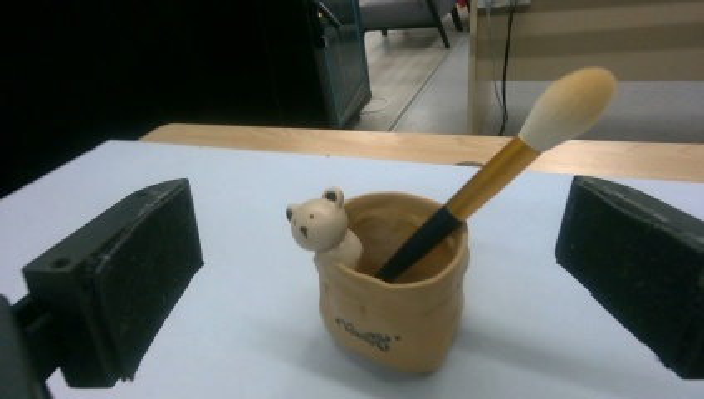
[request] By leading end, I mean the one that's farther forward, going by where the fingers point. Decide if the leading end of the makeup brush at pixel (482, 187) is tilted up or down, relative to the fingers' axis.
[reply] down
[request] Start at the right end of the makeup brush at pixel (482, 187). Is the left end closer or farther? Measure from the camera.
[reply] farther
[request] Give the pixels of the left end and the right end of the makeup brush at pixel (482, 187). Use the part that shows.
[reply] (378, 280) and (608, 73)
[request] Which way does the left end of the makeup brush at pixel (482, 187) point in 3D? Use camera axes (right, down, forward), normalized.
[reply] [-0.54, 0.64, 0.54]
